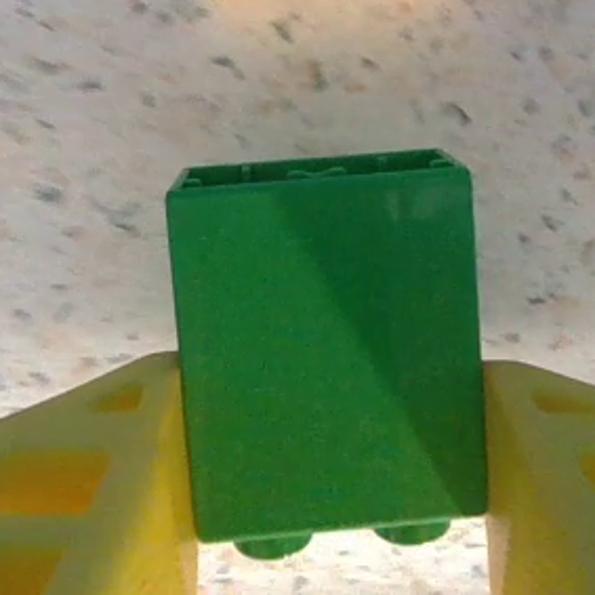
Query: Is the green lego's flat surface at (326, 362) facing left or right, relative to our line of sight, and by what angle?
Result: Right by 4 degrees.
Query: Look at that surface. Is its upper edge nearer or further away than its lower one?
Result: Nearer.
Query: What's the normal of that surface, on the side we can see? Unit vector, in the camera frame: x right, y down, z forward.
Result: x=0.03, y=0.28, z=-0.96
